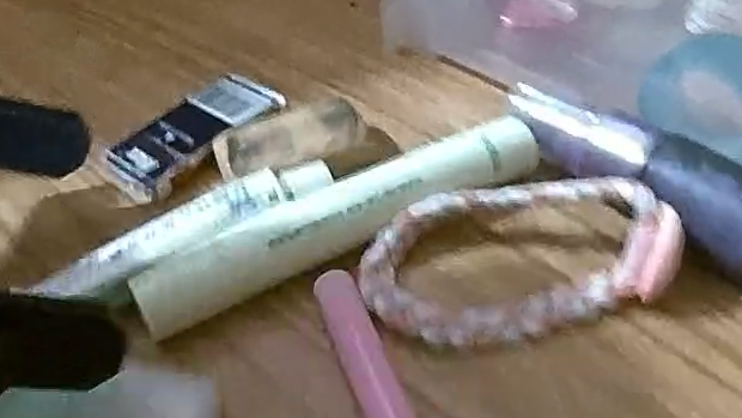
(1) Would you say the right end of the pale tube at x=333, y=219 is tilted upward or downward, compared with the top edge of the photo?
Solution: up
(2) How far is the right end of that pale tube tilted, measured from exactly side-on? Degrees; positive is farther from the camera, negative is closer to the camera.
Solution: 19
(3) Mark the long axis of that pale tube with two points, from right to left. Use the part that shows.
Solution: x=532, y=133 and x=141, y=317
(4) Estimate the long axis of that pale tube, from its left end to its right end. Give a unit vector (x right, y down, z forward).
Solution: x=0.85, y=-0.39, z=0.35
